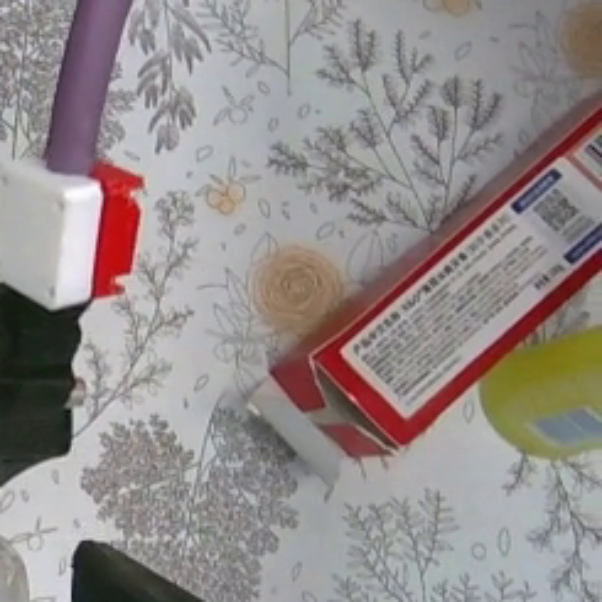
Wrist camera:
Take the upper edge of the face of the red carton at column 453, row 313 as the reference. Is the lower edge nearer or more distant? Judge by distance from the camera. Nearer.
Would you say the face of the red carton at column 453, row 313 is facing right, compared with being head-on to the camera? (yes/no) Yes.
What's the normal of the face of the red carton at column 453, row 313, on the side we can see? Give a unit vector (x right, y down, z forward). [0.36, -0.27, -0.89]
